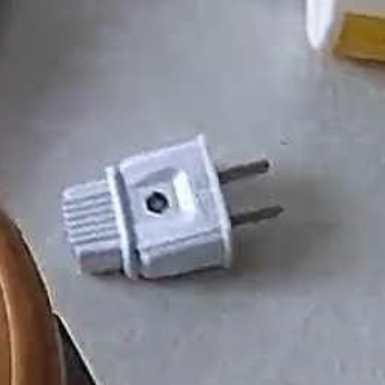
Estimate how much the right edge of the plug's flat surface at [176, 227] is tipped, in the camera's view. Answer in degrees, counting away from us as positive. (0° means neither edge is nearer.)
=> -2
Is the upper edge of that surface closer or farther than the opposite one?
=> farther
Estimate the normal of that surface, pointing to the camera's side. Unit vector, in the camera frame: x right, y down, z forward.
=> (-0.02, -0.43, -0.90)
